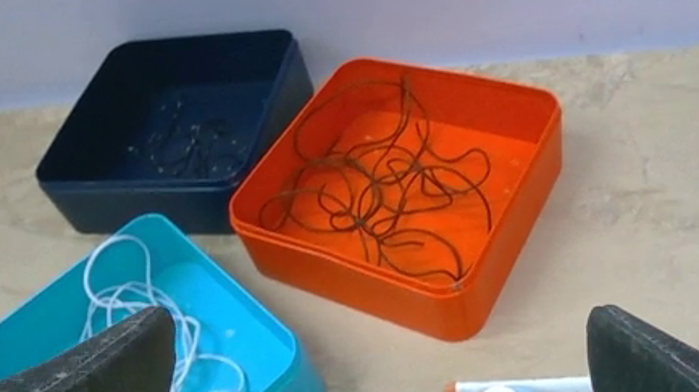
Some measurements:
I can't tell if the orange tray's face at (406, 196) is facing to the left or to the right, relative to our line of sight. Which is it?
left

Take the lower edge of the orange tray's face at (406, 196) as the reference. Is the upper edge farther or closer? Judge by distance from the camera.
farther

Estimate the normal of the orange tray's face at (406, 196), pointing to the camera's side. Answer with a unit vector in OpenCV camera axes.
x=-0.22, y=-0.67, z=-0.71

